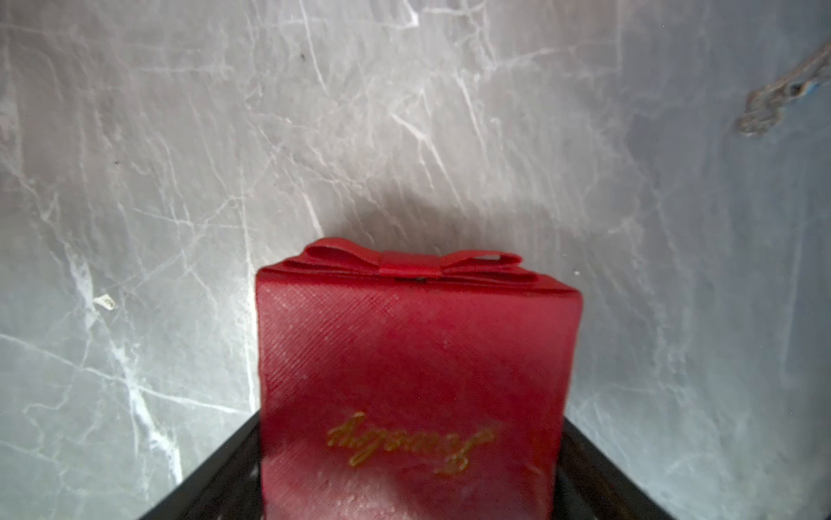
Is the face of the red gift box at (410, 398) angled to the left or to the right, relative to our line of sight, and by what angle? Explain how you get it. Normal (right, down, forward): x=-0.01, y=0.14, z=-0.99
Result: To the left by 2°.
